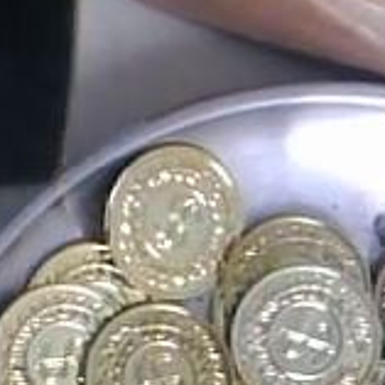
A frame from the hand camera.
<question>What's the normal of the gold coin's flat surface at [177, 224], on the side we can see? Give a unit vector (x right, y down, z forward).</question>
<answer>(0.34, -0.06, -0.94)</answer>
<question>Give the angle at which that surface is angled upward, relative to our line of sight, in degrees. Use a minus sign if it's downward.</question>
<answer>2</answer>
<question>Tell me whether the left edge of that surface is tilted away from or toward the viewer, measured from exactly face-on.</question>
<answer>toward</answer>
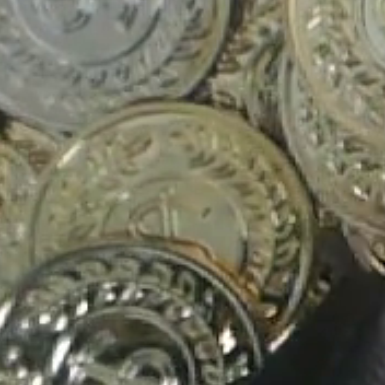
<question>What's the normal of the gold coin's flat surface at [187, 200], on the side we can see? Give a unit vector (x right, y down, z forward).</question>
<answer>(-0.24, 0.12, -0.96)</answer>
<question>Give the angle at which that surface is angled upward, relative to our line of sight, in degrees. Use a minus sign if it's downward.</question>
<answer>-7</answer>
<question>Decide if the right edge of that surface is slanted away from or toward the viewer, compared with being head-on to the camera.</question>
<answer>toward</answer>
